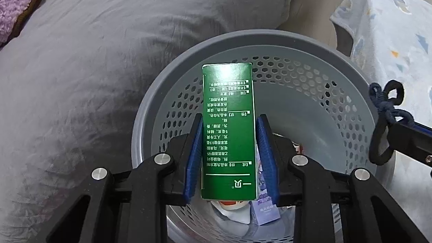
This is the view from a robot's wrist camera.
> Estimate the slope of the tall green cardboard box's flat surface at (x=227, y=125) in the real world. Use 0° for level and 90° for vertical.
17°
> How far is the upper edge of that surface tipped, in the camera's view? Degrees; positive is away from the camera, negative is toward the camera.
8
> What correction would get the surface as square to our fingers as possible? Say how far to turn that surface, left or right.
turn it 7° right
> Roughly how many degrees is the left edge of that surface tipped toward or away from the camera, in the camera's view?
6° away
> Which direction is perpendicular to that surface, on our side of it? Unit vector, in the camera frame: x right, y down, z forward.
[-0.15, -0.16, -0.98]
